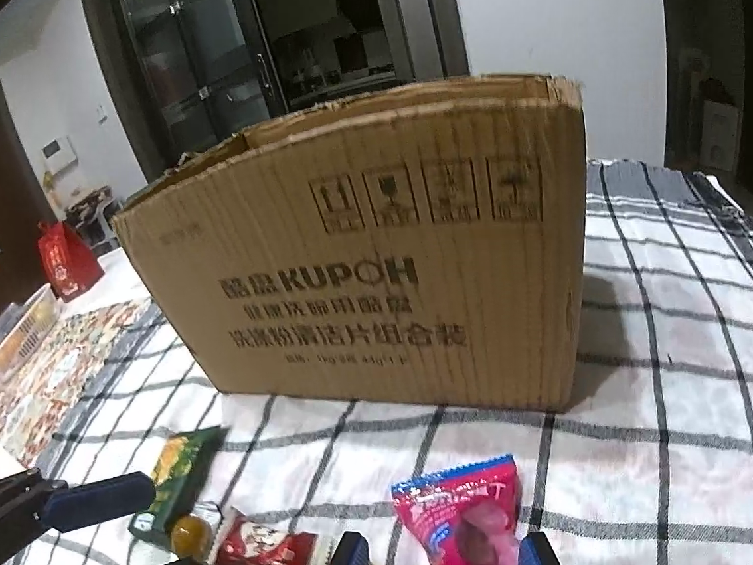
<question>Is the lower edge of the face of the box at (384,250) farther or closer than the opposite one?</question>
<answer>farther</answer>
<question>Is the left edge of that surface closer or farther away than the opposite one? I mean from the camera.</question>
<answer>farther away</answer>
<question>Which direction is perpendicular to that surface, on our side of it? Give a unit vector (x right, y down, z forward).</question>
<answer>(-0.31, 0.58, -0.76)</answer>
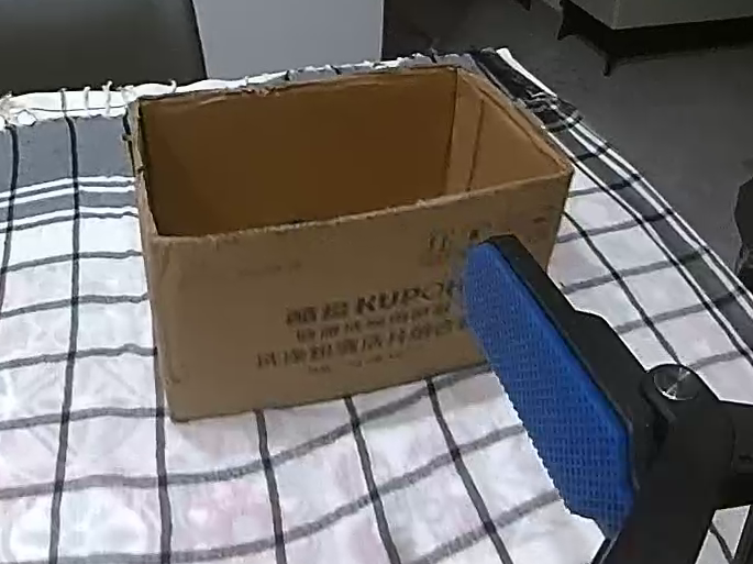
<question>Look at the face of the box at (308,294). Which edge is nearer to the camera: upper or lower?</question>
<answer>the upper edge</answer>
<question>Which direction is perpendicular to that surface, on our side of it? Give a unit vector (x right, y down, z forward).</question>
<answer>(0.32, 0.68, -0.65)</answer>
